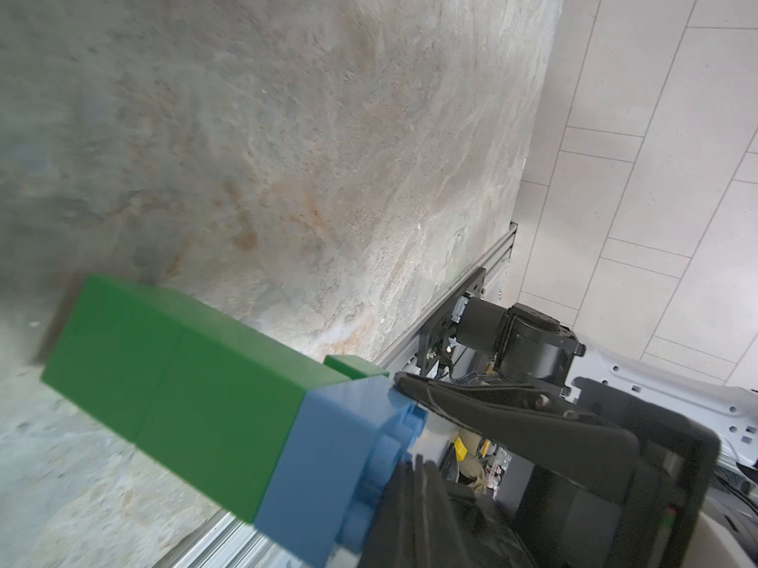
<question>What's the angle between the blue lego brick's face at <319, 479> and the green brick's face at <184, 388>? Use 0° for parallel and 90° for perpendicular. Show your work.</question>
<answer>Normal (right, down, forward): [-0.16, -0.17, -0.97]
Other normal: [-0.22, -0.23, -0.95]
Result: 6 deg</answer>
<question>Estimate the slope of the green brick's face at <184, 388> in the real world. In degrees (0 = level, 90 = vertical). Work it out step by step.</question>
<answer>Normal (right, down, forward): [-0.22, -0.23, -0.95]
Up: [0.80, 0.35, -0.48]
Result: 79 deg</answer>
